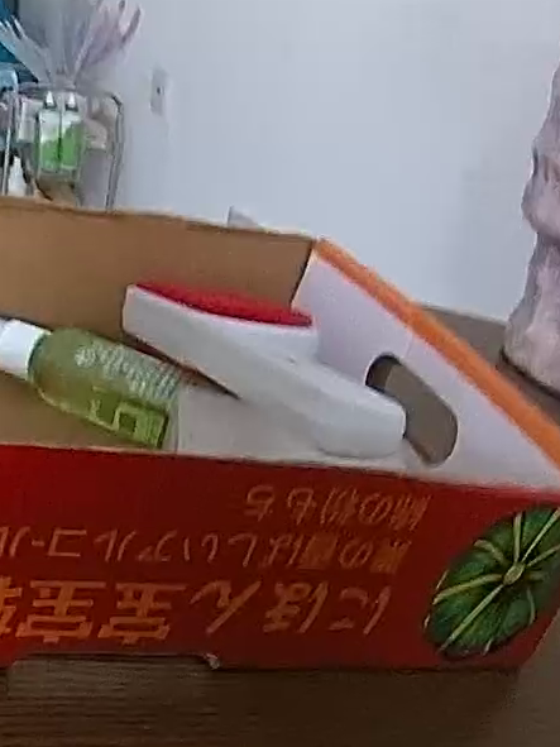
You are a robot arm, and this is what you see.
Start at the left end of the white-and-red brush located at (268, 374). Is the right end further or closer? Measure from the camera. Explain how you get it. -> Ends: right (410, 448); left (121, 306)
Axis, left to right (right, down, forward): (0.43, 0.18, -0.89)
Result: closer
